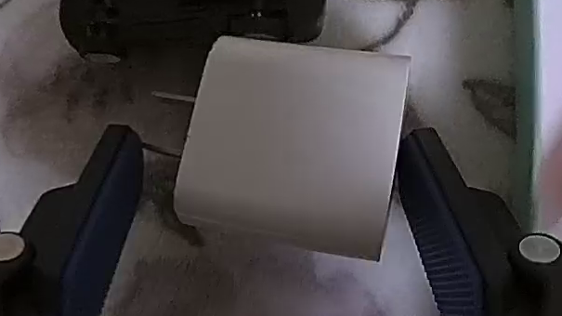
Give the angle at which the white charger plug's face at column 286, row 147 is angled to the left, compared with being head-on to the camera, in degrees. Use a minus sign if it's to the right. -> 9
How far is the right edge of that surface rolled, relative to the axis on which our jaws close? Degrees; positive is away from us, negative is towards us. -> -11
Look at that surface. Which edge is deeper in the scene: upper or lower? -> upper
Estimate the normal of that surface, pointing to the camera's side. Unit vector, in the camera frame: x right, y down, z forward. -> (-0.16, -0.15, -0.98)
